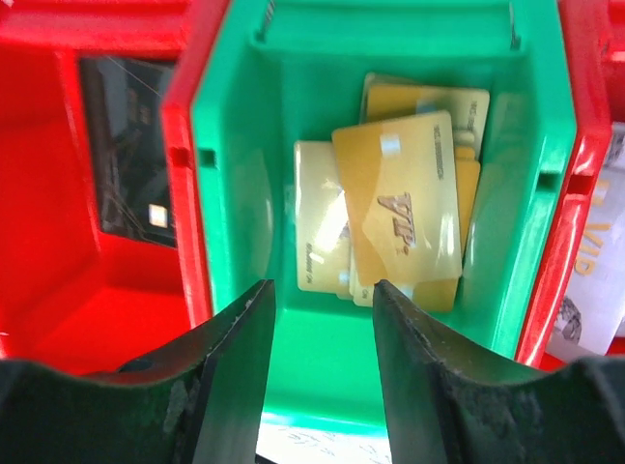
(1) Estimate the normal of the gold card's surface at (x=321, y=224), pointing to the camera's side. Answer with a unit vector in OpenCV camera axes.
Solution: (-0.17, 0.41, -0.90)
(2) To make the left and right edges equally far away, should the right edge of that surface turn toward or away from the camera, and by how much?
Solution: Turn it away from the camera by 10 degrees.
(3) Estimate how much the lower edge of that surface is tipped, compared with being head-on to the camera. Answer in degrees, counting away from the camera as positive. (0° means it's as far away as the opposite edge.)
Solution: 23
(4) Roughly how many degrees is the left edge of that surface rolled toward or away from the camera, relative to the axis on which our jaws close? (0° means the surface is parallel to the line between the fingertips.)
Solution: Away from the camera by 8 degrees.
